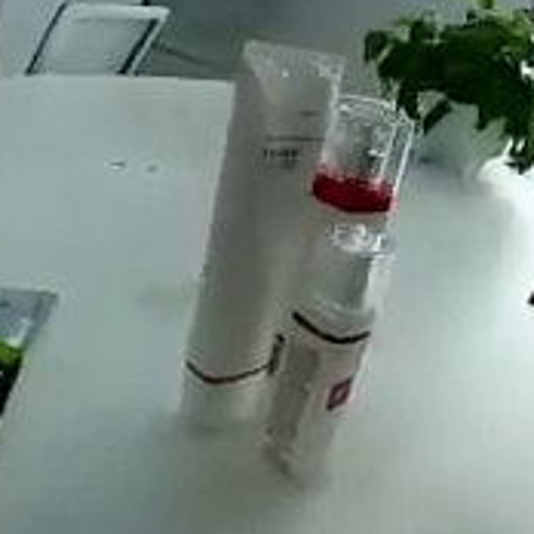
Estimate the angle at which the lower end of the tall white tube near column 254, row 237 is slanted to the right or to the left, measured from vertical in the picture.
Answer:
left by 12°
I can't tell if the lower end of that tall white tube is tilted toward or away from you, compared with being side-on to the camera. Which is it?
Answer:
away
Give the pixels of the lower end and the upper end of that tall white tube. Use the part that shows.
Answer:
column 216, row 429 and column 294, row 47
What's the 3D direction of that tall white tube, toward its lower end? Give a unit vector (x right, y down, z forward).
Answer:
(-0.20, 0.91, 0.38)
